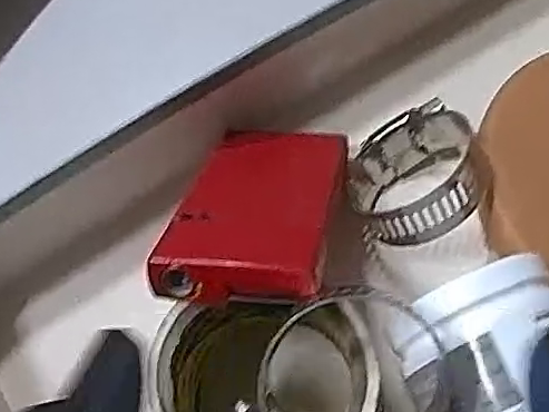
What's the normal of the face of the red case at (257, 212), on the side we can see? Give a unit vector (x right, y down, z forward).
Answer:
x=-0.05, y=-0.88, z=-0.47
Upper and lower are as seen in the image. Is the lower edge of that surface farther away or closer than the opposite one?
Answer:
Closer
